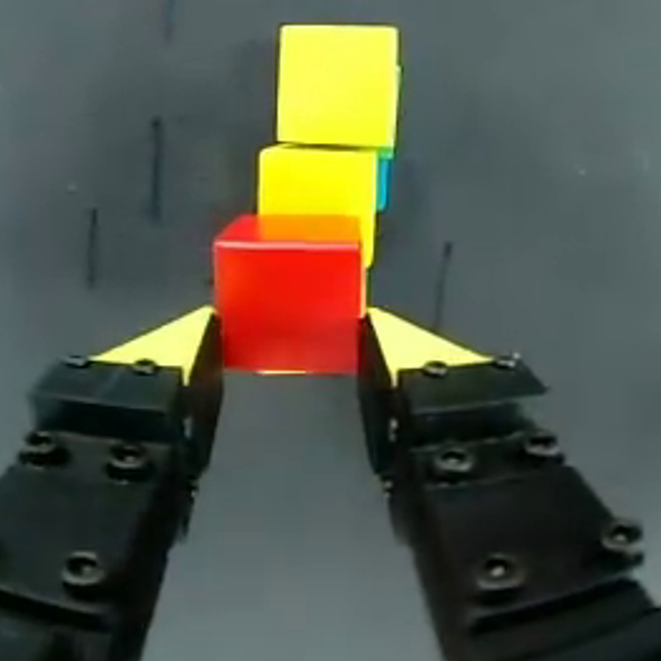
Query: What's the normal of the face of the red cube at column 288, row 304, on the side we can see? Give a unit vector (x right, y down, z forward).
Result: [0.00, 0.42, -0.91]
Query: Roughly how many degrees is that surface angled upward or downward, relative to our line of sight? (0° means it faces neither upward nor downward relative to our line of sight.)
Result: 22° downward
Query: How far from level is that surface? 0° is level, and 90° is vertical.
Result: 6°
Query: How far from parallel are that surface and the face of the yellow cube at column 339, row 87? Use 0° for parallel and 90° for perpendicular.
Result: 6°
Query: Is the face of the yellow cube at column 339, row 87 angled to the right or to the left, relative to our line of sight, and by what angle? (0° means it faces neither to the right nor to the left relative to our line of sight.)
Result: 4° to the left
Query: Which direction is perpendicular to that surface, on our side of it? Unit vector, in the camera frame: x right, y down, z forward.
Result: [-0.09, 0.38, -0.92]
